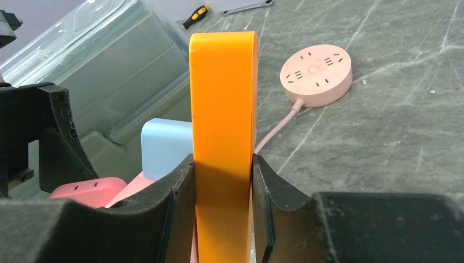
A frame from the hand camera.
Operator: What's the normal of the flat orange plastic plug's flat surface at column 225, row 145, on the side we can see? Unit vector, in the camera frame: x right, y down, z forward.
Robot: x=-0.06, y=0.36, z=-0.93
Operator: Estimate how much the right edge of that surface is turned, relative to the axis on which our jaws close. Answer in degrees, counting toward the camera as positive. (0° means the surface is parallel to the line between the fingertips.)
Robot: 2
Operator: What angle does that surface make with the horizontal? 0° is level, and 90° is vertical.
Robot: 59°
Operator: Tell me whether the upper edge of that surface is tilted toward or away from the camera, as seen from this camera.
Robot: toward the camera
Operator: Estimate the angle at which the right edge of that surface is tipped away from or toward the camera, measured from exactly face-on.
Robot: toward the camera by 5°
